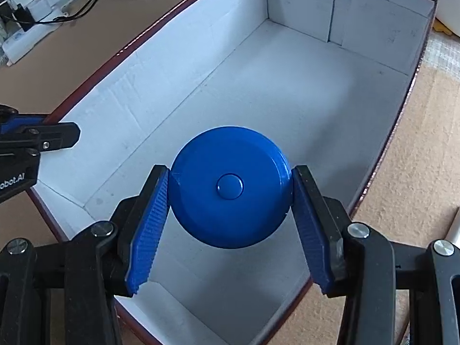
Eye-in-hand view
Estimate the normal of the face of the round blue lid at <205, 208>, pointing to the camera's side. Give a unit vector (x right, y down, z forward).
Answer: (-0.04, -0.05, -1.00)
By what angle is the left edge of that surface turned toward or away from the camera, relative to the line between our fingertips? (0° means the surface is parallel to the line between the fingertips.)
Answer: 3° away
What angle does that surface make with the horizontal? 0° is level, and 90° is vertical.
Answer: 21°
